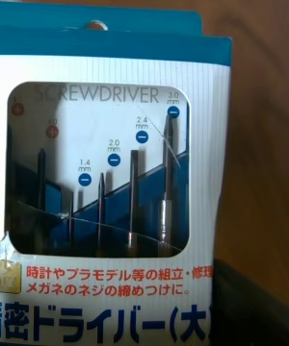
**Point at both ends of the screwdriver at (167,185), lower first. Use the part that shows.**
(163,257) and (170,114)

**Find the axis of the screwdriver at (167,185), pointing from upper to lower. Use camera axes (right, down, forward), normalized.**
(-0.05, 1.00, -0.08)

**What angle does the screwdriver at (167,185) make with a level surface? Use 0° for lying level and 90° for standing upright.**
4°.

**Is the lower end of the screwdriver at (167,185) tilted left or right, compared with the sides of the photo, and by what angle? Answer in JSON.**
{"direction": "left", "degrees": 3}

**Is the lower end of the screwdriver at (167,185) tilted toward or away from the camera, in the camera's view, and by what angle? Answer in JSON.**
{"direction": "toward", "degrees": 2}

